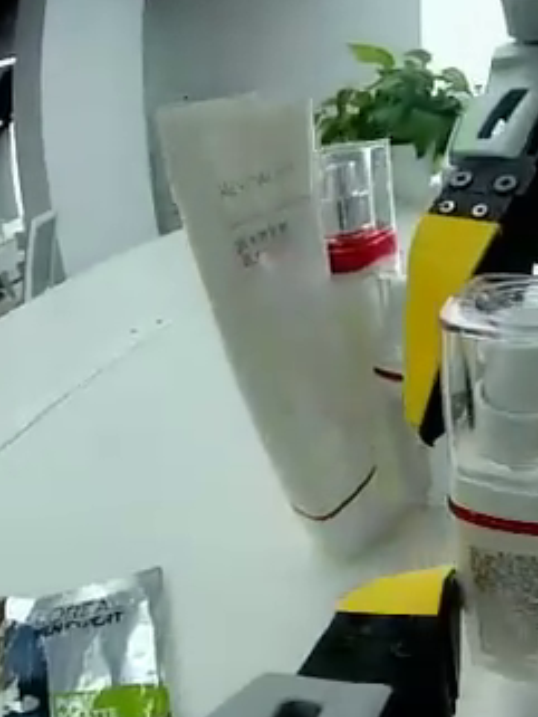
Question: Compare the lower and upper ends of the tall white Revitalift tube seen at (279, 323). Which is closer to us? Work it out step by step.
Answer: Ends: upper (237, 87); lower (360, 550)
Axis, lower to upper (right, down, forward): (-0.29, -0.88, -0.38)
Result: Upper

